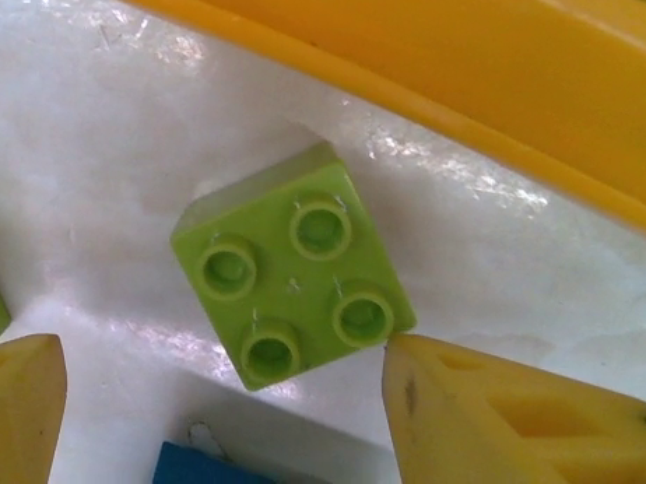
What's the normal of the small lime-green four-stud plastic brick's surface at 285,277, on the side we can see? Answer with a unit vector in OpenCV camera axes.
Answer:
(0.08, 0.36, -0.93)
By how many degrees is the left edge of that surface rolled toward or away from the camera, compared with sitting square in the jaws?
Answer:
5° away from the camera
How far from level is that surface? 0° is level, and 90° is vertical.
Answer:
2°
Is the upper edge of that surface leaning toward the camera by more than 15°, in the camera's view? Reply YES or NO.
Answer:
YES
